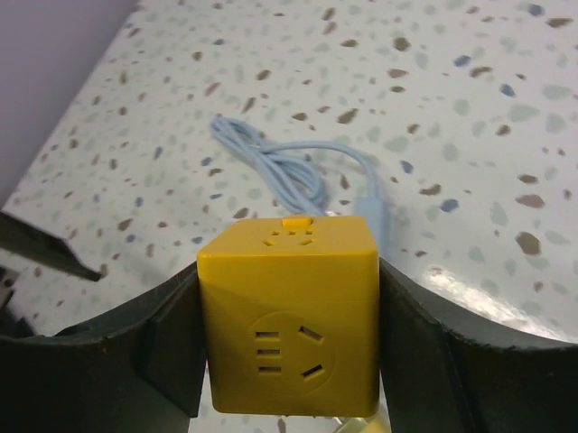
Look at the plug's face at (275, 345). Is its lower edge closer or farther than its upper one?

farther

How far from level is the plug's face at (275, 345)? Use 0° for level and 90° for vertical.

30°

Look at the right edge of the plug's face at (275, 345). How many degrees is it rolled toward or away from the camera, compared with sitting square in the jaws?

6° toward the camera

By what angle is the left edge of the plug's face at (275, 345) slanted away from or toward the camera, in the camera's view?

10° away from the camera

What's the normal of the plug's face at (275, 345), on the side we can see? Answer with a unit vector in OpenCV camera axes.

x=-0.13, y=0.14, z=-0.98

